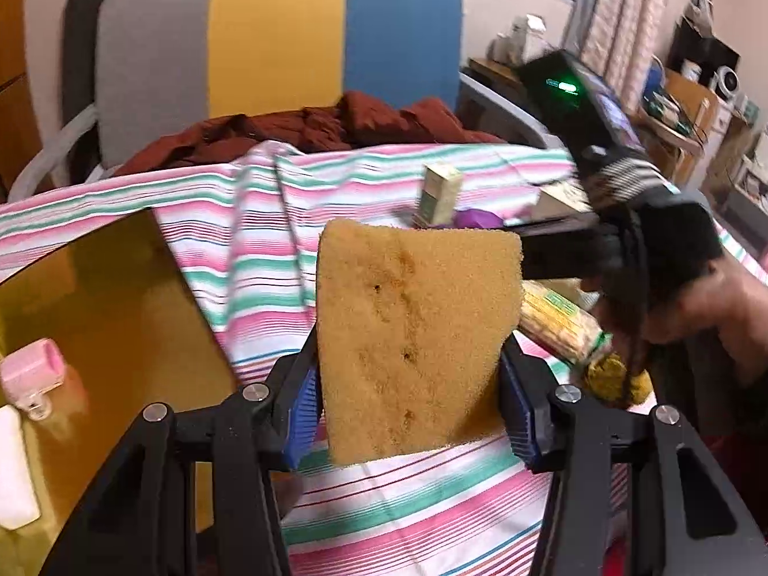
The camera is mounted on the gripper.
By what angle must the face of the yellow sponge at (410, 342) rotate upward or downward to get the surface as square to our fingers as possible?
Turn it 34° down.
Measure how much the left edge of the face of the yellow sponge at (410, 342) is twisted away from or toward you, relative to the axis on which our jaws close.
7° toward.
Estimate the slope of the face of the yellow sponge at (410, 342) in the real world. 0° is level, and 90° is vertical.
34°.
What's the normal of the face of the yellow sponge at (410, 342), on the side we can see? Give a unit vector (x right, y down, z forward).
[0.06, -0.15, -0.99]
